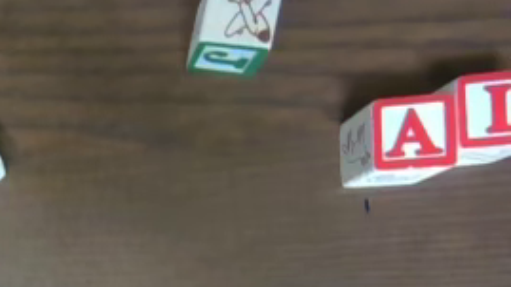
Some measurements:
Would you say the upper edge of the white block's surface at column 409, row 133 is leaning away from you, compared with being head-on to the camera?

yes

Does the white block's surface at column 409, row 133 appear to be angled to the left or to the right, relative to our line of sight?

right

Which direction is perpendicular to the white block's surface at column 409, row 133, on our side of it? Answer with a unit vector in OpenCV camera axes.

x=0.36, y=-0.23, z=-0.90

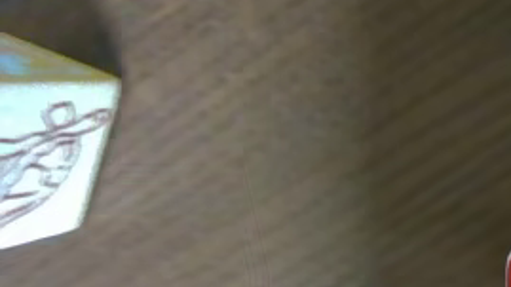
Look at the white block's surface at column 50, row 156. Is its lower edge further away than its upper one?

yes

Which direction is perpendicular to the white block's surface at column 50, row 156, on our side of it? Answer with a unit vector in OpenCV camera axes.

x=0.81, y=0.38, z=-0.45

